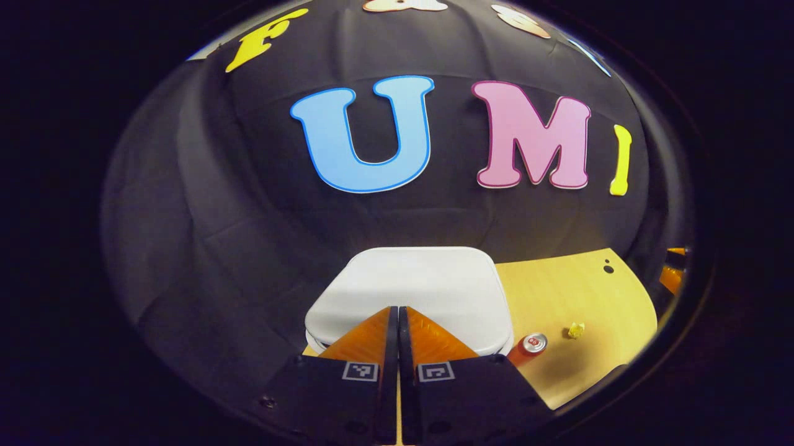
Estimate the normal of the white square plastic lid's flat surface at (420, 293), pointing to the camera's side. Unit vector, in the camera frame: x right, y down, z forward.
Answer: x=-0.08, y=-0.91, z=-0.41
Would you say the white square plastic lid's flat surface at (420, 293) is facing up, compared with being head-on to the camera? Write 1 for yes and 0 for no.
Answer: 1
